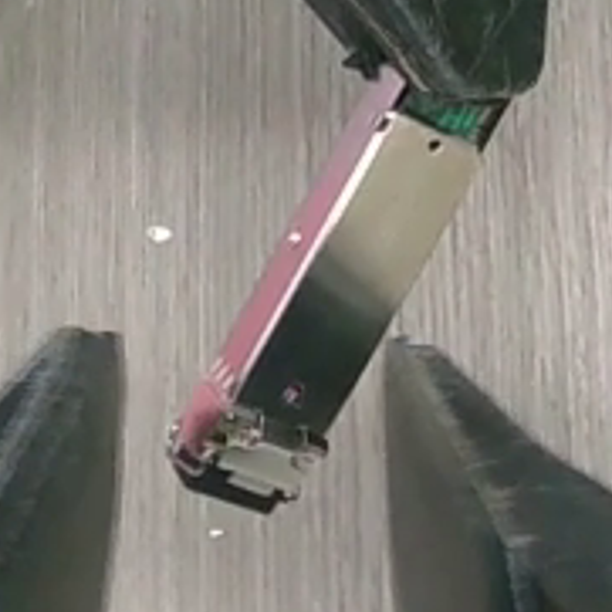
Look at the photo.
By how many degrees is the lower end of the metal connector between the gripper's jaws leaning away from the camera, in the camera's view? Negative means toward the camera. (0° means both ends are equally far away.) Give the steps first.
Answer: Ends: lower x=214, y=501; upper x=450, y=84
Axis, upper to lower (right, down, forward): (-0.49, 0.86, 0.14)
Result: 7
